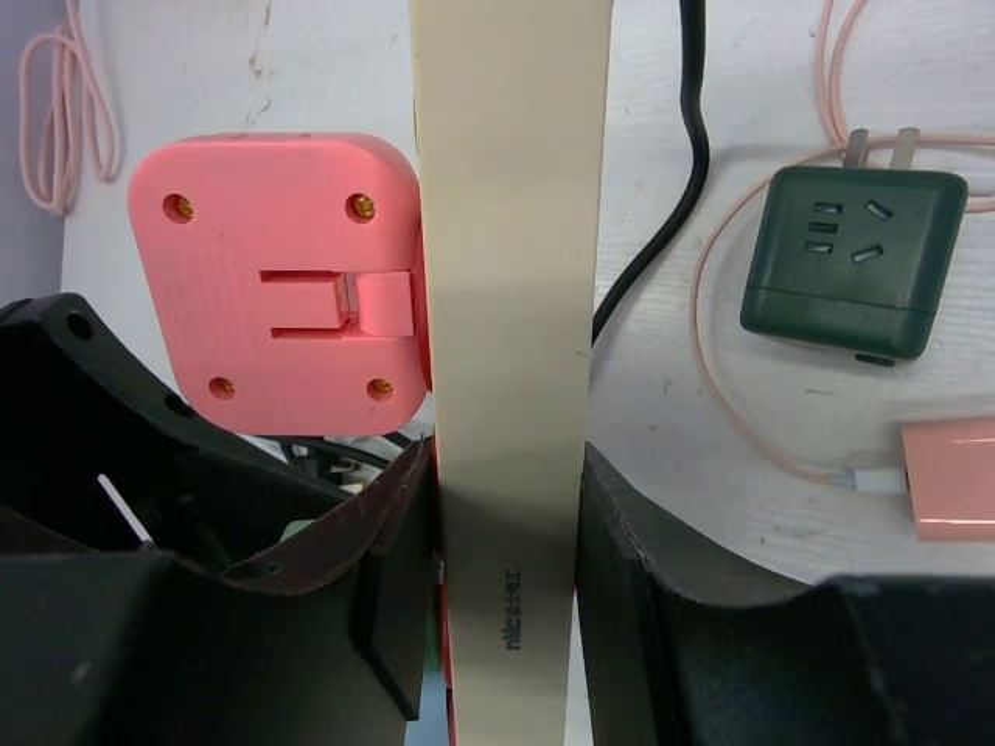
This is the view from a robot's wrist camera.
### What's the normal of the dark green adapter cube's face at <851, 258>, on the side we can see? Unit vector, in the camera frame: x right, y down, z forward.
x=-0.55, y=0.00, z=-0.83

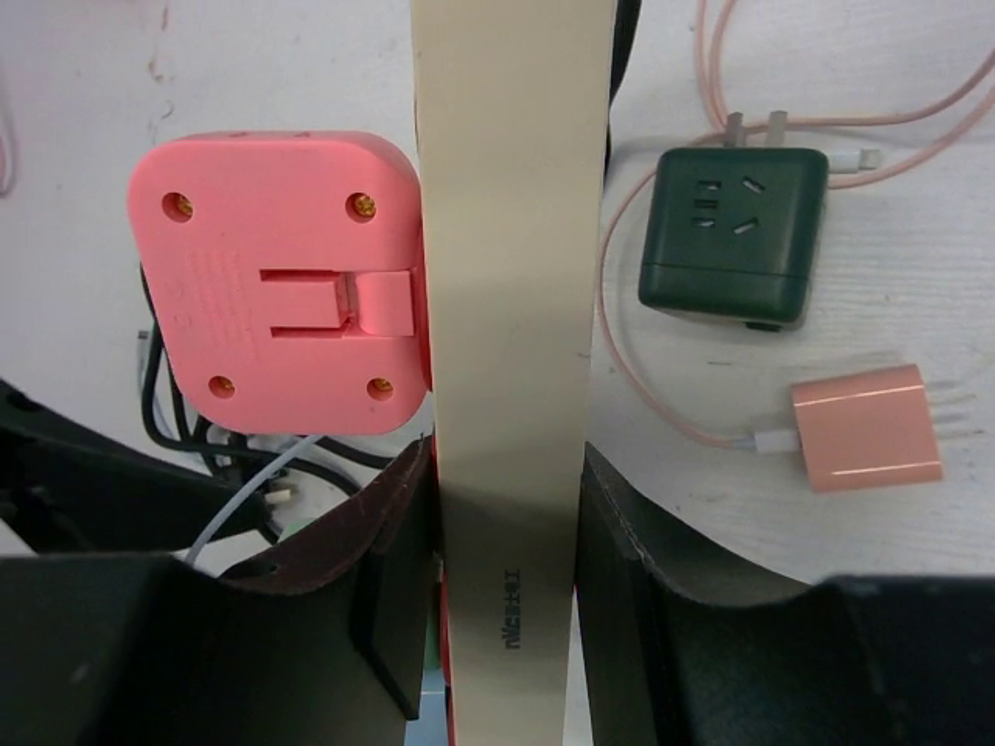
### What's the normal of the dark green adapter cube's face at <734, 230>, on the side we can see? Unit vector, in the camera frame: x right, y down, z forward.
x=-0.46, y=0.03, z=-0.89

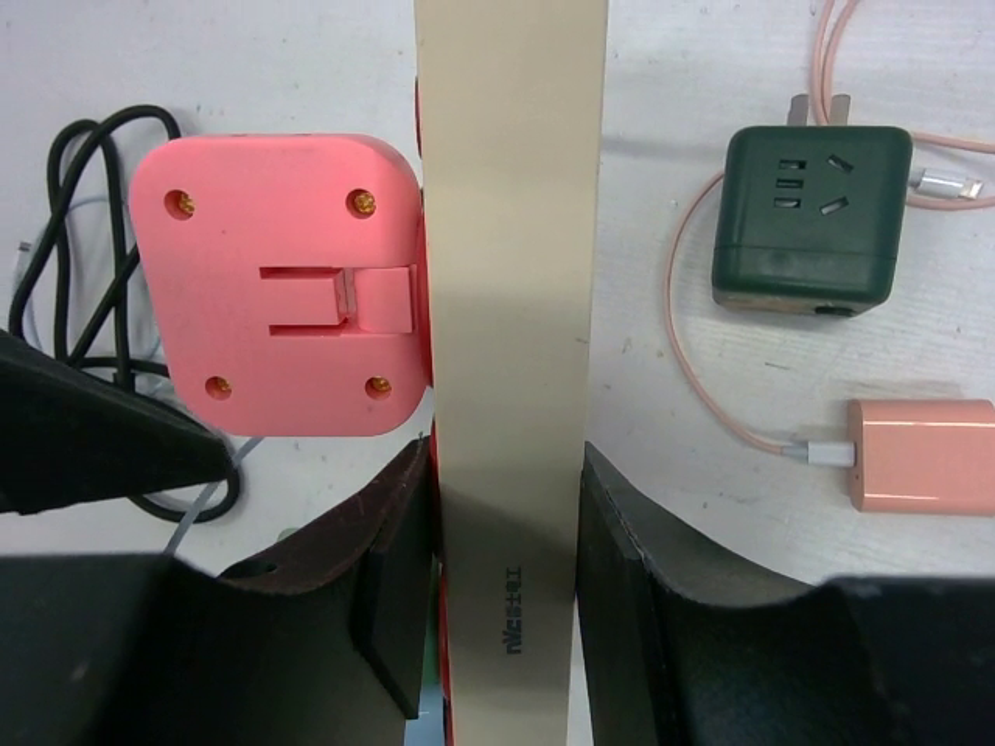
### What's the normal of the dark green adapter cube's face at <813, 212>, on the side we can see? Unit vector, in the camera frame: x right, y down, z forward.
x=-0.37, y=-0.01, z=-0.93

